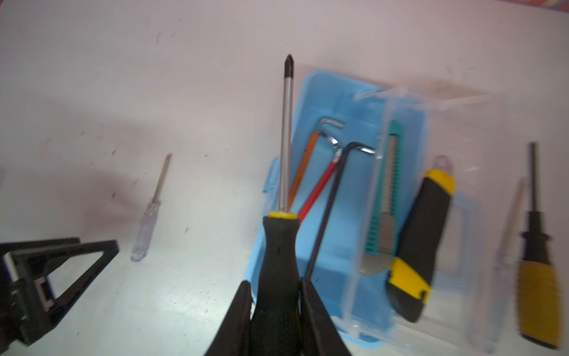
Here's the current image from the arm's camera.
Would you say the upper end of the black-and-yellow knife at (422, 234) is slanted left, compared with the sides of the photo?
no
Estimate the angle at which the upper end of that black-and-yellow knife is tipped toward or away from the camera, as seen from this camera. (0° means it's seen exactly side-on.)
away from the camera by 17°
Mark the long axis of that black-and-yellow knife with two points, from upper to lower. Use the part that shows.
(447, 156) and (396, 314)
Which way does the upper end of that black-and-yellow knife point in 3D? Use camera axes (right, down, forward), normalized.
(0.46, -0.85, 0.24)
